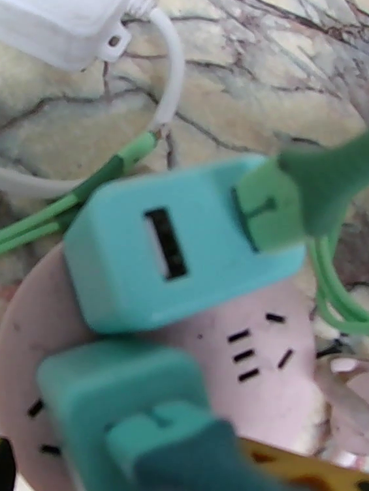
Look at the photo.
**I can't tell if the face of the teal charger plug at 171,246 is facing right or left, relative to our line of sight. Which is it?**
right

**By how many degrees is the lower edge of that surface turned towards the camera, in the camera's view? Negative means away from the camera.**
5

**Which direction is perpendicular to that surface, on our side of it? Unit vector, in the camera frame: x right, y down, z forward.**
[0.20, -0.08, -0.98]

